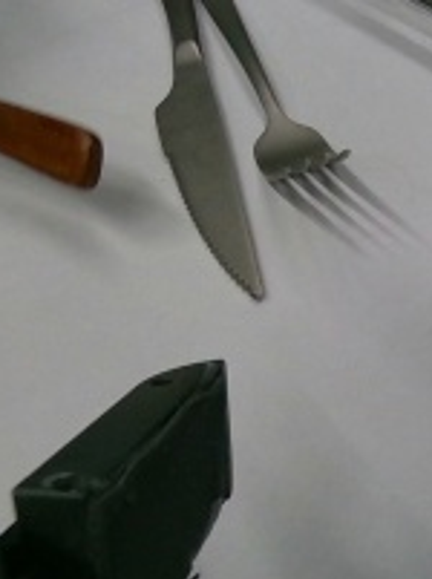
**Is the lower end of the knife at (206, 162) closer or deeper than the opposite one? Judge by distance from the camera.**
Closer.

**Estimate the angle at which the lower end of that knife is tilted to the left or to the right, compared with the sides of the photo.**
14° right.

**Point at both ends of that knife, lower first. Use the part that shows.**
(241, 302) and (166, 0)

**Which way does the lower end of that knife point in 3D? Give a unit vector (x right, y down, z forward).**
x=0.14, y=0.71, z=-0.69

